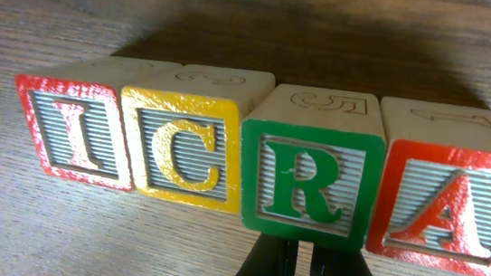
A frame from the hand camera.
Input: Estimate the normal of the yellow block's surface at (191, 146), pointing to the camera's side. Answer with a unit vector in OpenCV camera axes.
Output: (-0.33, 0.38, -0.86)
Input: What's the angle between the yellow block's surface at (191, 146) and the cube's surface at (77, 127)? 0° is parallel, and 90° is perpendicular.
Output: 1°.
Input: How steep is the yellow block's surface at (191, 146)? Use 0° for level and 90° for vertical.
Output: 2°.
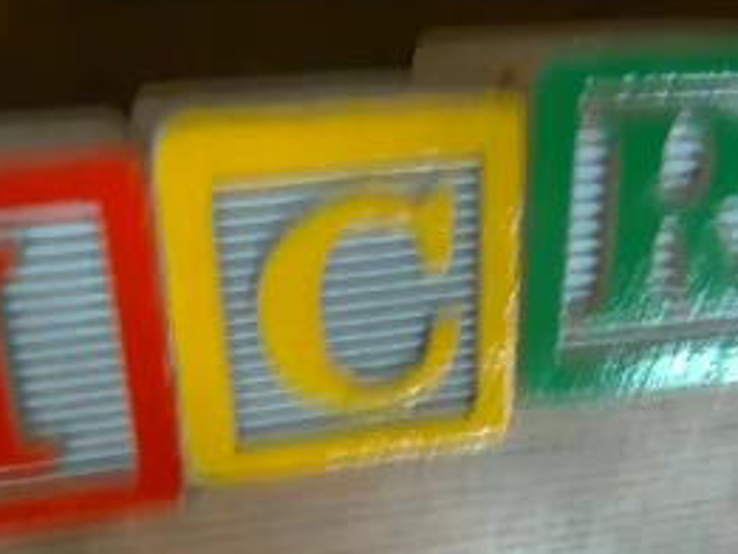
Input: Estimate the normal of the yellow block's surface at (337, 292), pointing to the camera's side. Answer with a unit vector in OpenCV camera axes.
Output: (0.26, 0.26, -0.93)
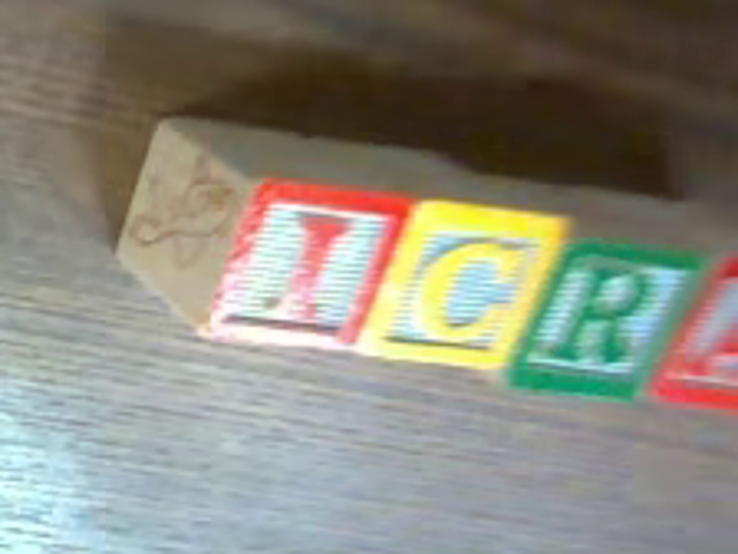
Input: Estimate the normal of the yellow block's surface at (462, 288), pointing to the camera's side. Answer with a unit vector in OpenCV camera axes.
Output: (0.58, 0.44, -0.68)
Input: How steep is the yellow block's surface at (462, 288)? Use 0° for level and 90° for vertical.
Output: 0°.
